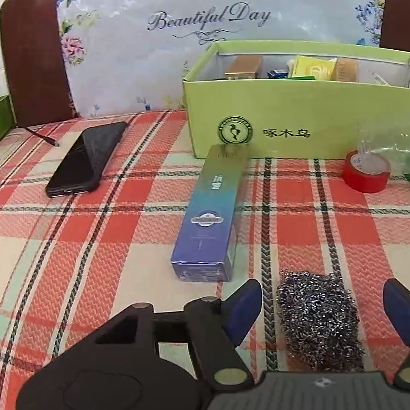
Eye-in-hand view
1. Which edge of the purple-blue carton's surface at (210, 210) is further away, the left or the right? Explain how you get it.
Normal (right, down, forward): x=-0.19, y=-0.74, z=-0.65
Result: The left edge.
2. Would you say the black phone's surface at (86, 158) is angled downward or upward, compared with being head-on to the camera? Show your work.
Normal (right, down, forward): x=-0.14, y=-0.75, z=-0.65
Result: Upward.
